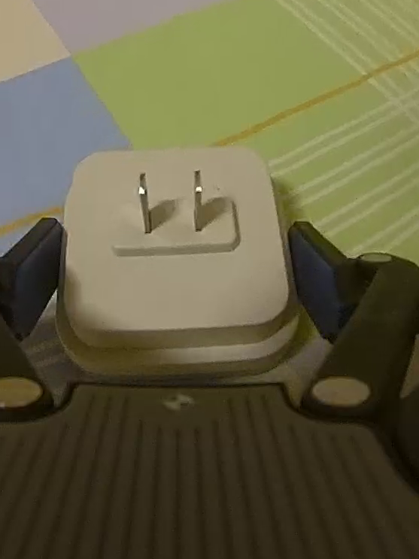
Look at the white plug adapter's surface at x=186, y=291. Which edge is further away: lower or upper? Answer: Upper
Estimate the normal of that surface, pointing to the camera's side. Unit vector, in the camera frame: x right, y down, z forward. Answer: x=0.02, y=-0.43, z=-0.90
